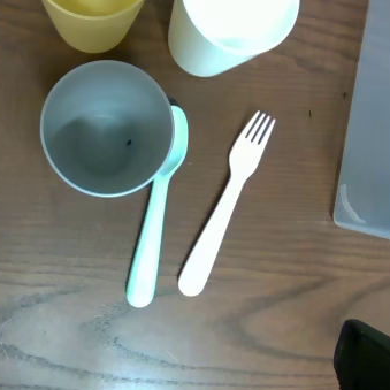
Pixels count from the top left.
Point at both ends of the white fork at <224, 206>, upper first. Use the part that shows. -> <265, 113> and <185, 294>
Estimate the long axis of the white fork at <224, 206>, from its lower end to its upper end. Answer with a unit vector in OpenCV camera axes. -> x=0.40, y=-0.91, z=0.12
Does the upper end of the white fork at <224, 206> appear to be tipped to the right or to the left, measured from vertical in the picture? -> Right.
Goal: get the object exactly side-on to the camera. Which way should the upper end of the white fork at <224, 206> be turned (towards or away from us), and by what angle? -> Turn it 7 degrees towards us.
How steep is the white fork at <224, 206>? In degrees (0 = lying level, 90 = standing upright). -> 0 degrees.
